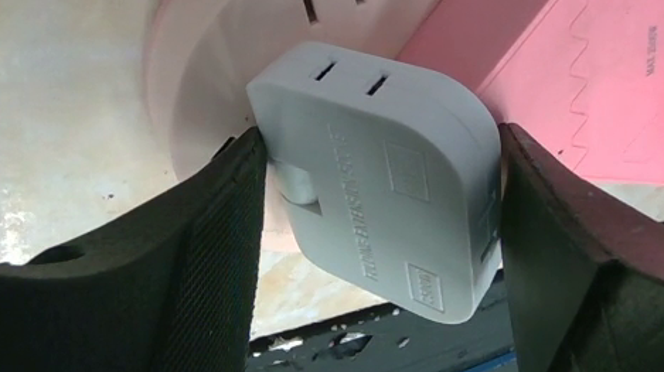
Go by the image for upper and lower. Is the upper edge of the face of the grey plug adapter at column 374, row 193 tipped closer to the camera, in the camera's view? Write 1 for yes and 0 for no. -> 1
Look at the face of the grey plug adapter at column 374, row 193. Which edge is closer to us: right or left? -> Right.
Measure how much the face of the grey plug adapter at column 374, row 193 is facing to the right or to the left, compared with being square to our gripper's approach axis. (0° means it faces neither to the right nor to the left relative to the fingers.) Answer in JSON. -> {"direction": "left", "degrees": 28}
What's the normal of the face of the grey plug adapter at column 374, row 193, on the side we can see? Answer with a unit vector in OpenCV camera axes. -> x=-0.52, y=0.65, z=-0.55
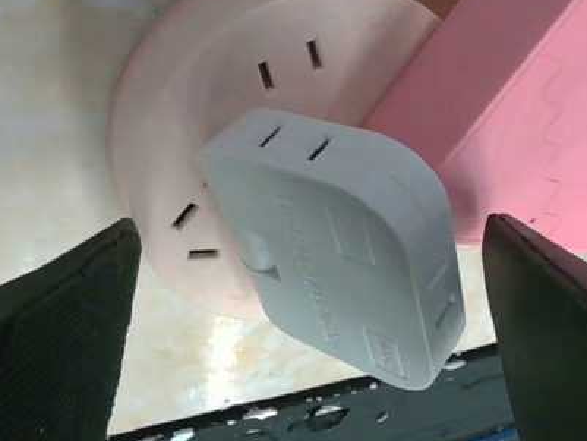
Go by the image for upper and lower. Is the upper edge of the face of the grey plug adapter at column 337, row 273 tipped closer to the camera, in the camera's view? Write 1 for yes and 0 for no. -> 1
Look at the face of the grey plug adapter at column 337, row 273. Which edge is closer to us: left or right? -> Right.
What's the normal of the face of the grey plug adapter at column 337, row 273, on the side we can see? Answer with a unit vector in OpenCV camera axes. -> x=-0.58, y=0.64, z=-0.50
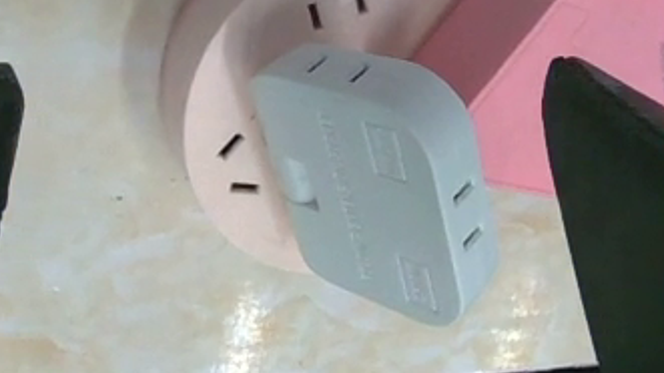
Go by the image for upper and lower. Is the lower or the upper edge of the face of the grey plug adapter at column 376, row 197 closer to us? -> Upper.
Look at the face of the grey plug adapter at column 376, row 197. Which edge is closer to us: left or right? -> Right.
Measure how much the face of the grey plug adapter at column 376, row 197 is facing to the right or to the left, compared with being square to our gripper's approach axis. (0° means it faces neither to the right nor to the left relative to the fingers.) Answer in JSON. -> {"direction": "left", "degrees": 42}
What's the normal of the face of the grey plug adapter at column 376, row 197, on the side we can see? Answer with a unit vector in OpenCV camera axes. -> x=-0.63, y=0.56, z=-0.54
